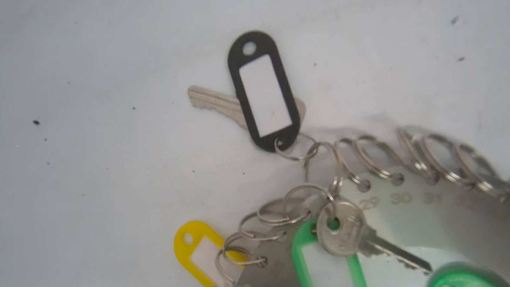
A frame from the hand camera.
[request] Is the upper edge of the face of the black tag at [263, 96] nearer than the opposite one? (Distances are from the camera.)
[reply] Nope
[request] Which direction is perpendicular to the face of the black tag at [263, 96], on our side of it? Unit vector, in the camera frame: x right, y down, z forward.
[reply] (-0.16, -0.16, -0.97)
